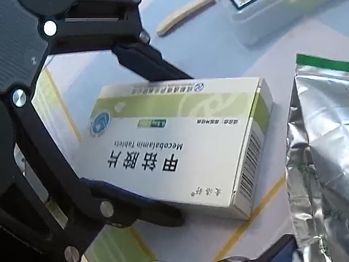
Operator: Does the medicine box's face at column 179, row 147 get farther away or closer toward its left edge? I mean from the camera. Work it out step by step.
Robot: Normal (right, down, forward): [-0.50, -0.46, -0.73]
Result: farther away
